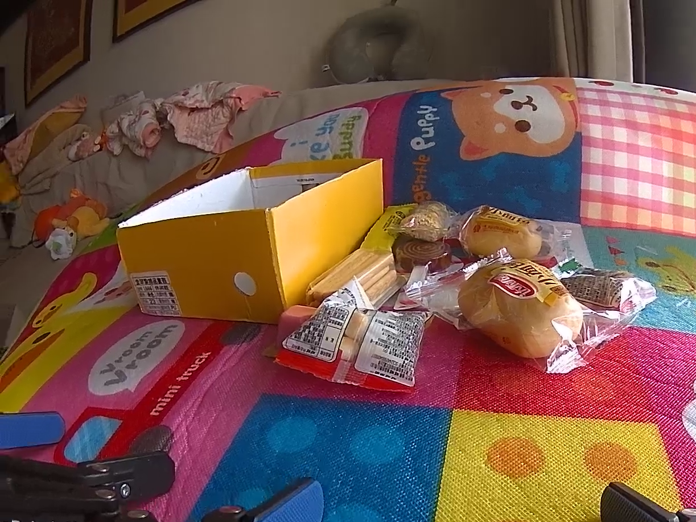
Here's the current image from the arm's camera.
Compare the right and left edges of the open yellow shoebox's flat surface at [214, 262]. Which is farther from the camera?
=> the left edge
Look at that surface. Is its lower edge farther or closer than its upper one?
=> farther
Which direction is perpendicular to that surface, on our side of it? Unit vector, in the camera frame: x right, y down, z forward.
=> x=-0.39, y=0.40, z=-0.83
